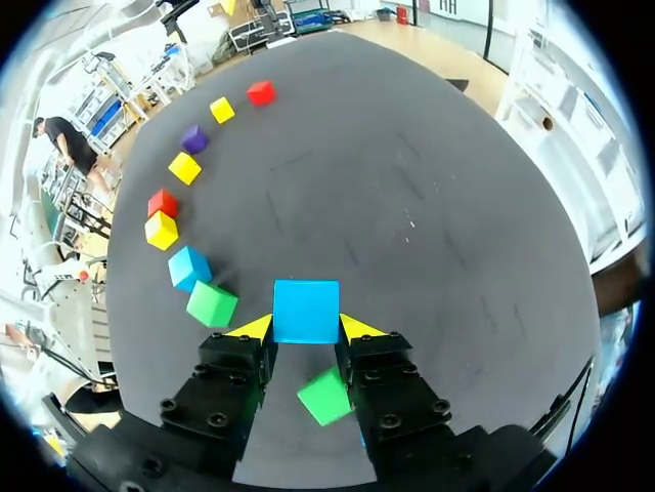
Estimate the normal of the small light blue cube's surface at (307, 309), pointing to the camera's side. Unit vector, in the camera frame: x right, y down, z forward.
[0.03, -0.32, -0.95]

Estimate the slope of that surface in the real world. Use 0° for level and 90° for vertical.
10°

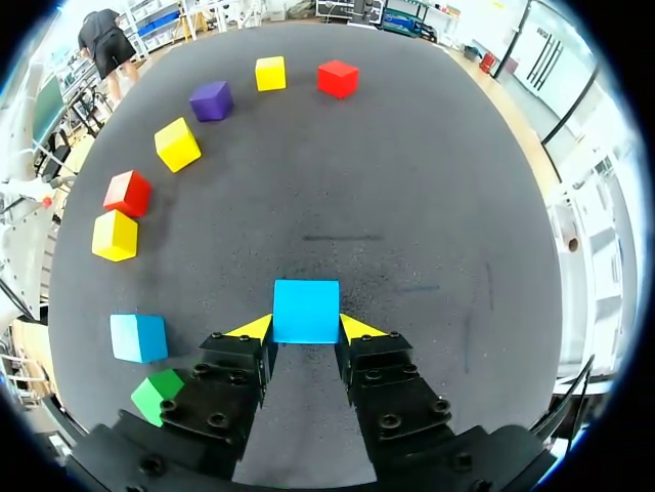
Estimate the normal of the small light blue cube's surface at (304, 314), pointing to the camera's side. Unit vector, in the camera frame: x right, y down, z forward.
[0.09, -0.40, -0.91]

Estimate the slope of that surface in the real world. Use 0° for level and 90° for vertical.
7°

